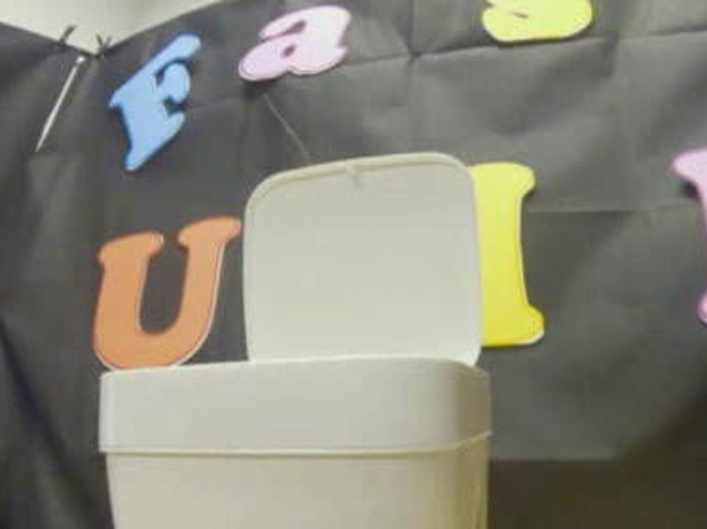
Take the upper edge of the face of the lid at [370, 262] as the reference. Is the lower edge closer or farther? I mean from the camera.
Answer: Closer
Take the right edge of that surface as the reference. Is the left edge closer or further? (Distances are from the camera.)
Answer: Further
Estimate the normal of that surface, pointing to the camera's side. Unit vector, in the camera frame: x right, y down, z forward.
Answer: x=-0.32, y=-0.15, z=-0.94
